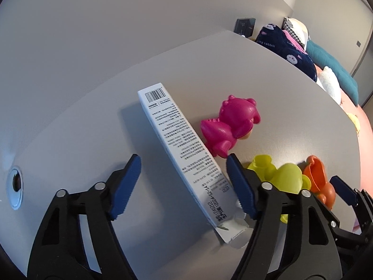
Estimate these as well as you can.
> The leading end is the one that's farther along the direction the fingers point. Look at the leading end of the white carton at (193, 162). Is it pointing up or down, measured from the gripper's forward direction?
up
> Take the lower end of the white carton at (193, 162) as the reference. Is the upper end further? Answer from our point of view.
yes
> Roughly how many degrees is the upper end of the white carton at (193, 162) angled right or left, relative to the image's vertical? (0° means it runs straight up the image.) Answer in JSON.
{"direction": "left", "degrees": 30}
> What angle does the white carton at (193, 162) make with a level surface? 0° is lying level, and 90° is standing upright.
1 deg
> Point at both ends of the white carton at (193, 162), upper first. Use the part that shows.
(149, 84) and (238, 236)
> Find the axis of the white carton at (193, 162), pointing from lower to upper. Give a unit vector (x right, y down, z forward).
(-0.48, -0.80, 0.36)
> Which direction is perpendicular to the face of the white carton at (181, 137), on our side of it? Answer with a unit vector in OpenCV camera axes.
(0.03, -0.44, -0.90)
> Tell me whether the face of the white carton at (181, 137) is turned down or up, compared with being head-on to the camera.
up
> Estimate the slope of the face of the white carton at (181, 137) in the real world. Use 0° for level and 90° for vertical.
4 deg
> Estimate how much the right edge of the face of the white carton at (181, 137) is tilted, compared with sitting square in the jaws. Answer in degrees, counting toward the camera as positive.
0
